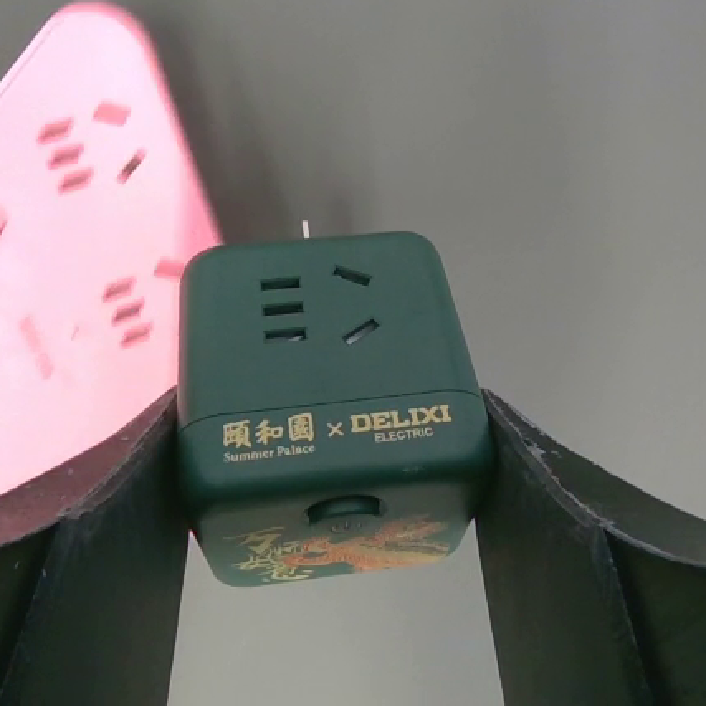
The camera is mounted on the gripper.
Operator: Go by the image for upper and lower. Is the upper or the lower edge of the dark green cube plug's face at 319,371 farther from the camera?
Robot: The upper edge.
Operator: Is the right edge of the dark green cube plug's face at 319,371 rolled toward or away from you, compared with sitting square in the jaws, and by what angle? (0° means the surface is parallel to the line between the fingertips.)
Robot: 2° away from me.
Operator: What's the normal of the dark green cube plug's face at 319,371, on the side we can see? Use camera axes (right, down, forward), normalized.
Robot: (0.04, -0.55, -0.83)
